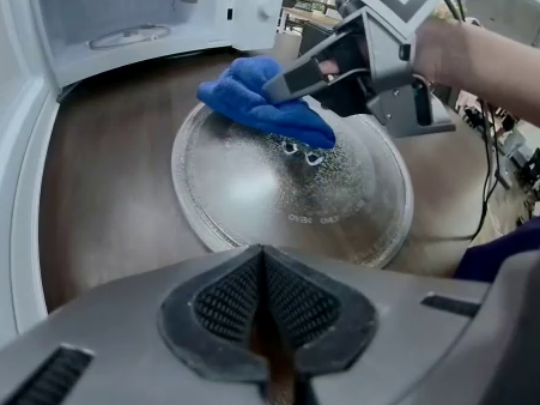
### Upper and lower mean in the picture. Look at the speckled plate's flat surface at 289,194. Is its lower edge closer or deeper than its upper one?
Closer.

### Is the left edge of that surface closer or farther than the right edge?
Closer.

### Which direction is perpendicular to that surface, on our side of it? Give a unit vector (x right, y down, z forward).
x=0.20, y=-0.44, z=-0.88

